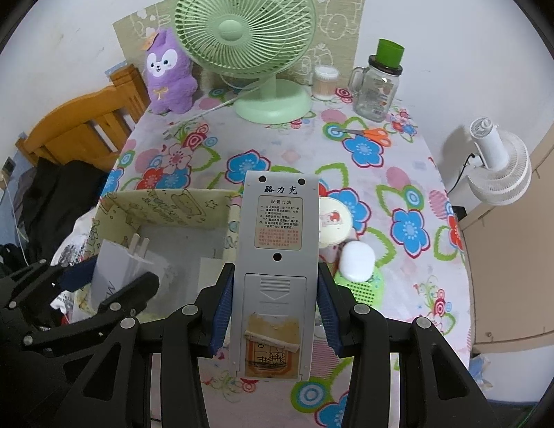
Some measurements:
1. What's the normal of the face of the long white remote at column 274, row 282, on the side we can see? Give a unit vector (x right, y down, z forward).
x=-0.01, y=-0.32, z=-0.95
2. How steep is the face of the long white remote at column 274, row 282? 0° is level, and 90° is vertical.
8 deg
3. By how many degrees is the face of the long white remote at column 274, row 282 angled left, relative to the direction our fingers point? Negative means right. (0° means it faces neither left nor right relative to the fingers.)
1
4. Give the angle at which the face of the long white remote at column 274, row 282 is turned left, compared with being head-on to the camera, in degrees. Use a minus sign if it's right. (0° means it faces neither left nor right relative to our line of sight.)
1
